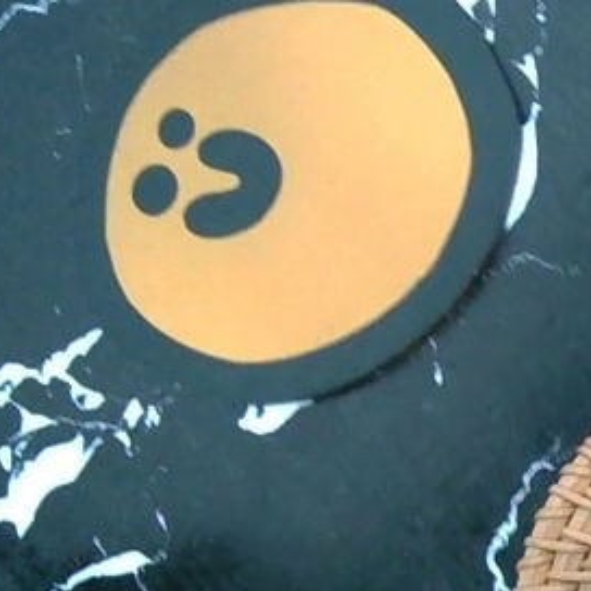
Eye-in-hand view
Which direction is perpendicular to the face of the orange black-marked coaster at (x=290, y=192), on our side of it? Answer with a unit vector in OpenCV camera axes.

x=-0.55, y=-0.21, z=-0.81

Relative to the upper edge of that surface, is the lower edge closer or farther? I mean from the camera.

closer

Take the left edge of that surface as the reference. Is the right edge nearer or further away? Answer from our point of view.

nearer

